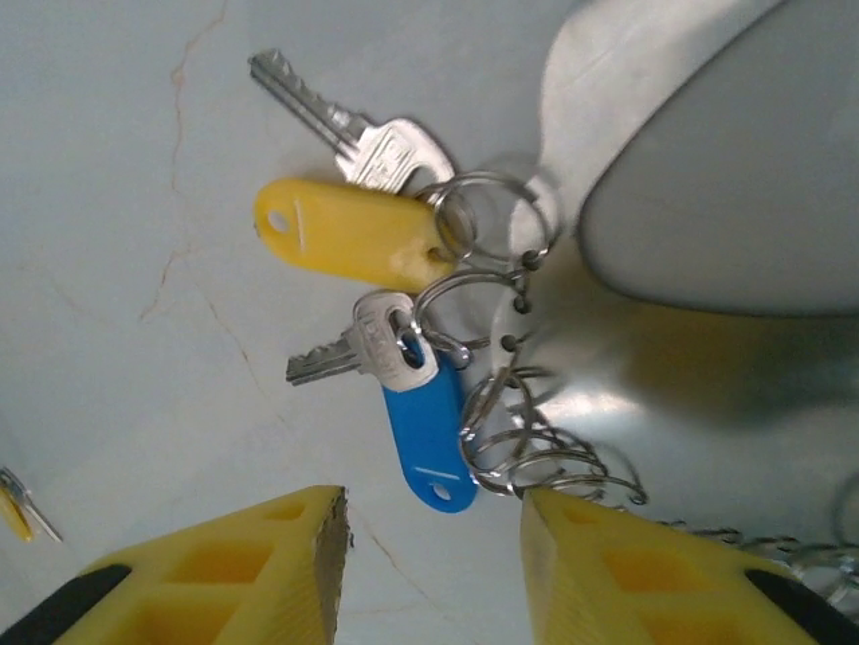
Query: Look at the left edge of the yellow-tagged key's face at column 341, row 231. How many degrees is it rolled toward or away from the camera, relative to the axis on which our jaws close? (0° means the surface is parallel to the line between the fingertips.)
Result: Away by 23 deg.
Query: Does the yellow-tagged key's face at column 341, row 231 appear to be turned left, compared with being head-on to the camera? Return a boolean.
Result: True
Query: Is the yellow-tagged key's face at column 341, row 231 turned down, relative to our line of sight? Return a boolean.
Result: True
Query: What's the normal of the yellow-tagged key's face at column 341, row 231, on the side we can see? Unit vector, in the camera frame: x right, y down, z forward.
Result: x=-0.39, y=0.30, z=-0.87
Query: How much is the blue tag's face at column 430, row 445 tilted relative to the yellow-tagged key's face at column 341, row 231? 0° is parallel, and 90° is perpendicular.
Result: 7 deg.
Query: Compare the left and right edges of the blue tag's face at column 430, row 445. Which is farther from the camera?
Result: Left.
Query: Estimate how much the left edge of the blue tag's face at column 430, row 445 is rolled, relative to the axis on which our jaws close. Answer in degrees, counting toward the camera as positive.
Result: -23
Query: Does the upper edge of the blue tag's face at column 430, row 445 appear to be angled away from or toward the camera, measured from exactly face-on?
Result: Toward.
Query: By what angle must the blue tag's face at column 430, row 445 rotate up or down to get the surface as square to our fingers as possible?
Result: 0 deg.
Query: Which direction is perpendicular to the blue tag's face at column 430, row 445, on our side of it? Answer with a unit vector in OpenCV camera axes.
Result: x=-0.40, y=0.41, z=-0.82
